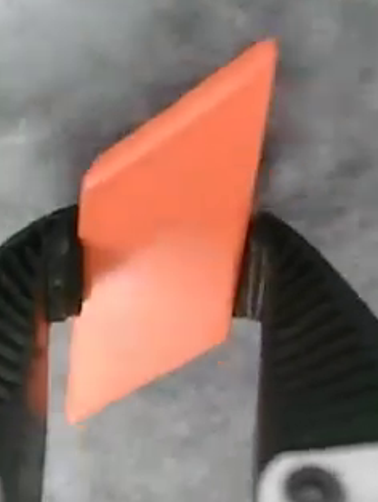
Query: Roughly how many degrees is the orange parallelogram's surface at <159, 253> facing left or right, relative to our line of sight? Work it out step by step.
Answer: Normal (right, down, forward): [-0.03, 0.58, -0.81]
Result: 5° left
